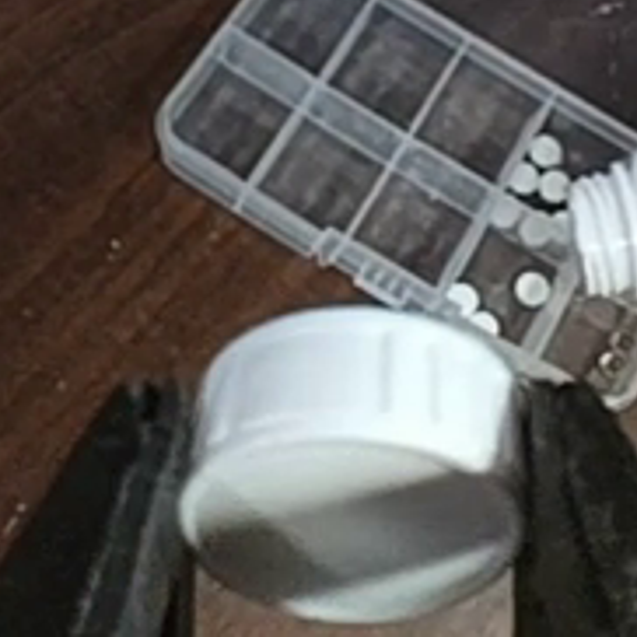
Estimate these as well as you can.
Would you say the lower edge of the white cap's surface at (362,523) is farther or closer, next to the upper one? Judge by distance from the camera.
farther
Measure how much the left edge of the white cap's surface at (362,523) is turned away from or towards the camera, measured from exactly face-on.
away by 3 deg
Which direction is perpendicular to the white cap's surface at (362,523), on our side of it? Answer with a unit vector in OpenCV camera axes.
[-0.07, 0.69, -0.72]
